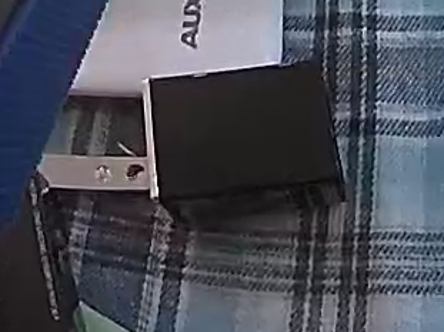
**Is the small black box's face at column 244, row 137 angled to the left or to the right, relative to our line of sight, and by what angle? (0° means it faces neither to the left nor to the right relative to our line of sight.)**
To the left by 8 degrees.

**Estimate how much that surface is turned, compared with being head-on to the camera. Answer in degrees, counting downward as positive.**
-19

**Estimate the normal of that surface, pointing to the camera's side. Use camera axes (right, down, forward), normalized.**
x=-0.15, y=-0.28, z=-0.95

